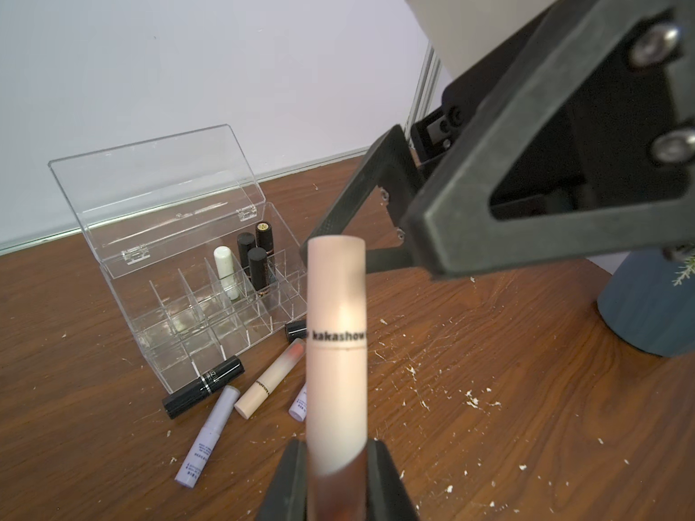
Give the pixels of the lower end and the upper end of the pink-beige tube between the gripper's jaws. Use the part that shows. (337, 520) and (336, 235)
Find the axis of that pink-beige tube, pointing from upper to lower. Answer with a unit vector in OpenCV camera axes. [0.01, 1.00, -0.09]
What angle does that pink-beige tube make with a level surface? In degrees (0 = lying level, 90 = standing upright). 40 deg
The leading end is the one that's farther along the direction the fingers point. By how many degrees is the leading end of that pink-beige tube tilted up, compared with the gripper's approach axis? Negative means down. 60
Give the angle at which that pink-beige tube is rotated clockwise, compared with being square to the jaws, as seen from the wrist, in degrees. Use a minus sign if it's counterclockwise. 0
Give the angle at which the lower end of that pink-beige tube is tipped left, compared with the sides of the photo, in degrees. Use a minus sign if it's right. 0
